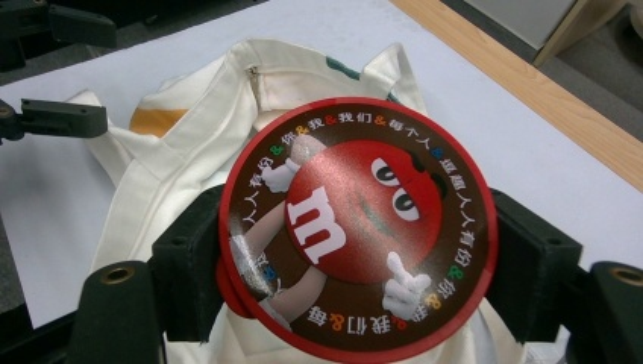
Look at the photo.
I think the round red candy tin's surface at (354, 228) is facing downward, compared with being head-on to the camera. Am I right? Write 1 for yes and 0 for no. 0
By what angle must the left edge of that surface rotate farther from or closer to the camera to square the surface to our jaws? Turn it farther from the camera by 1 deg
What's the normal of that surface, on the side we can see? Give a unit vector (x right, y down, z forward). [0.03, -0.37, -0.93]
